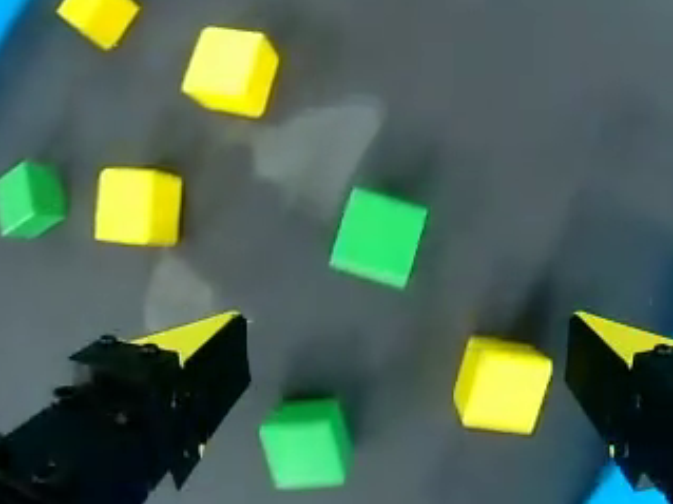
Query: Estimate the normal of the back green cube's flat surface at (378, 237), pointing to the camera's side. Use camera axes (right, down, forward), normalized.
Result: (-0.12, 0.02, -0.99)
